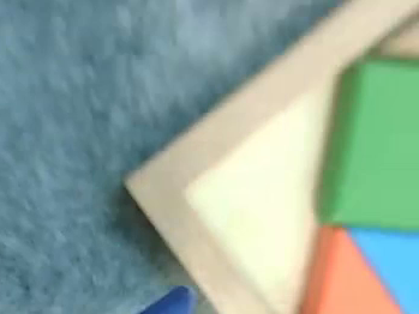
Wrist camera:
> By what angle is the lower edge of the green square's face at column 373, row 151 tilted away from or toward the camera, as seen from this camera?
2 degrees away from the camera.
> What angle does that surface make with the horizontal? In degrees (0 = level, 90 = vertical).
1 degree.
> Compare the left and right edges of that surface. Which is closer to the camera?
The left edge.
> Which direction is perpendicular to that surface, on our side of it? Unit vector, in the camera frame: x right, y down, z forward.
(0.21, 0.02, -0.98)
